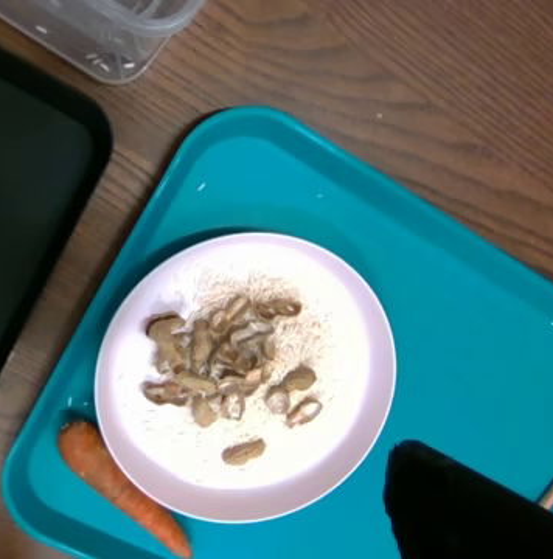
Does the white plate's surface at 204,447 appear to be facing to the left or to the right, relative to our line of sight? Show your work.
Normal (right, down, forward): (0.33, 0.21, -0.92)
Result: Right
